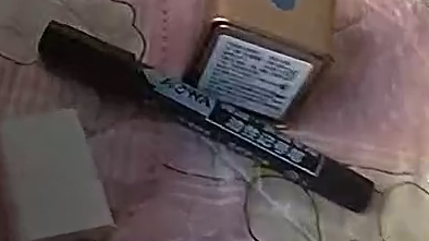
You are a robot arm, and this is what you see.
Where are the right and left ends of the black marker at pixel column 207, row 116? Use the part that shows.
column 372, row 199 and column 40, row 37

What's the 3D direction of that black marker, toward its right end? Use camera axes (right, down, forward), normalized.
x=0.90, y=0.44, z=0.08

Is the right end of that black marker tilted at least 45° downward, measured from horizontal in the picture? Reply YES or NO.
NO

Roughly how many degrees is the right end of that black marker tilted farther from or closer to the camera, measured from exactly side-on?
Farther by 4°

